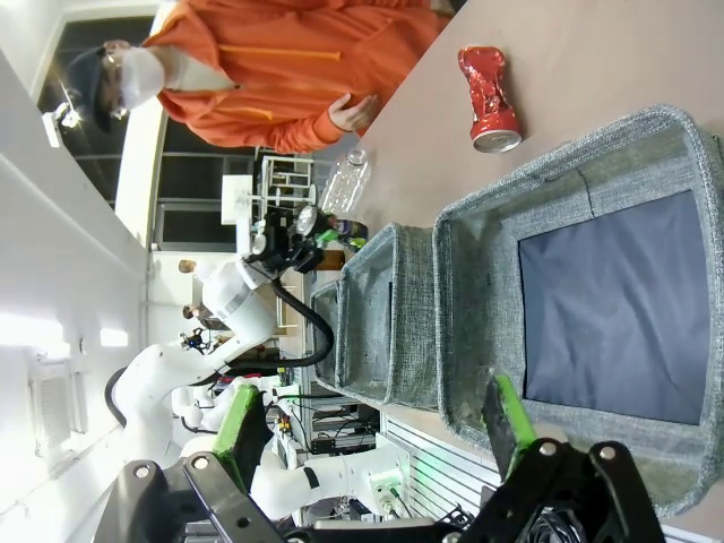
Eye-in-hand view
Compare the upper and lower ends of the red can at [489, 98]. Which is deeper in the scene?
upper
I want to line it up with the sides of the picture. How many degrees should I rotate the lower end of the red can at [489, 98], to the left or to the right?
turn it left by 10 deg
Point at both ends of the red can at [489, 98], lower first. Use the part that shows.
[497, 152] and [479, 44]
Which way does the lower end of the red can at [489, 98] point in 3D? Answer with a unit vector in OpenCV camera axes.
x=-0.01, y=0.98, z=-0.22
